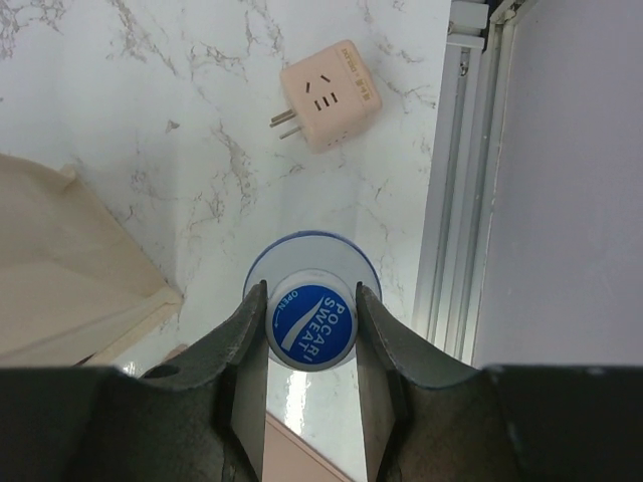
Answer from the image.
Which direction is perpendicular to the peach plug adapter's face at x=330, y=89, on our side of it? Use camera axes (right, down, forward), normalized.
[0.00, 0.02, -1.00]
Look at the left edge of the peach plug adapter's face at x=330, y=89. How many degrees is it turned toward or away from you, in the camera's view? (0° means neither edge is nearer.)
toward by 1 deg
